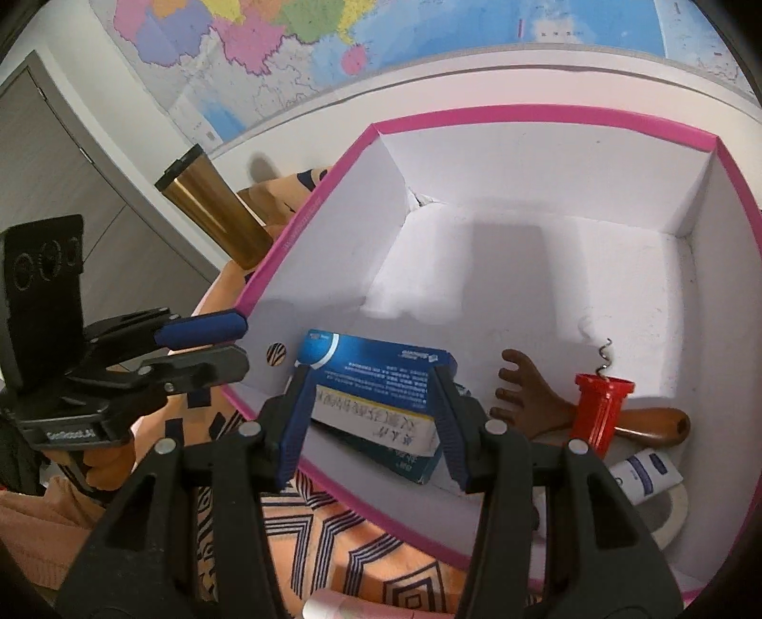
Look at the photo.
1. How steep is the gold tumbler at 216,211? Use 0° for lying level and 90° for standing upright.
87 degrees
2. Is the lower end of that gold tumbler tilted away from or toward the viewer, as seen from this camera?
away
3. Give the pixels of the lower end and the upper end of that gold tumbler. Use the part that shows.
262,258 and 172,163
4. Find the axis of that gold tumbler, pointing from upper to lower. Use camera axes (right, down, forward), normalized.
x=0.37, y=0.50, z=0.79
